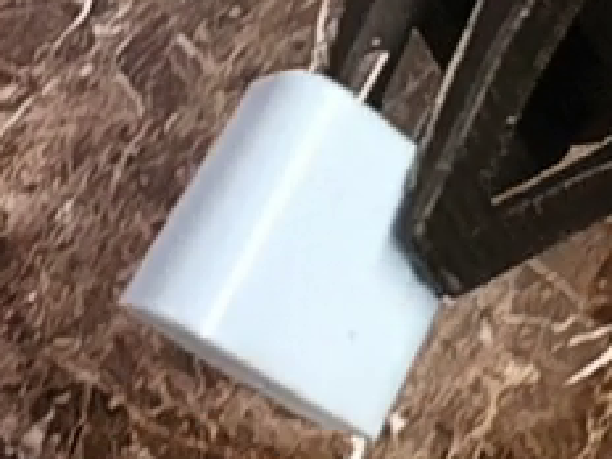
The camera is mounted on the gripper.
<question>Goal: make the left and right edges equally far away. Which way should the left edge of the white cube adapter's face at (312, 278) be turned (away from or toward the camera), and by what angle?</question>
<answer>turn it 29 deg away from the camera</answer>
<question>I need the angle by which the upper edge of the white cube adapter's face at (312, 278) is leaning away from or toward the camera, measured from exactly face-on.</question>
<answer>5 deg toward the camera</answer>
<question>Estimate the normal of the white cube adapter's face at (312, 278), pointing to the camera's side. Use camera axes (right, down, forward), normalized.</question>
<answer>[0.48, 0.02, -0.87]</answer>
